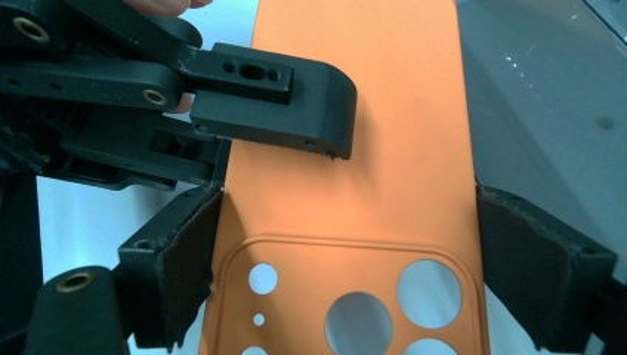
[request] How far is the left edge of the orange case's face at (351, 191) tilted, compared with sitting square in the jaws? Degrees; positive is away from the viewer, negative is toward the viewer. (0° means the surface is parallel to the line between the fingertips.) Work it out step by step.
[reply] Normal (right, down, forward): (-0.01, -0.35, -0.94)
Line between the fingertips: (1.00, 0.01, 0.01)
Result: 1
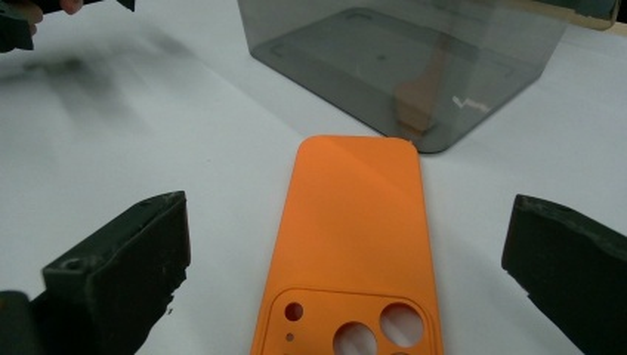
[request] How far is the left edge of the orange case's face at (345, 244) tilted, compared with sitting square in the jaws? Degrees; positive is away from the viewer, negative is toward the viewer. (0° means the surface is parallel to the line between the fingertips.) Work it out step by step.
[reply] Normal (right, down, forward): (-0.06, -0.69, -0.72)
Line between the fingertips: (1.00, 0.01, 0.01)
Result: 4
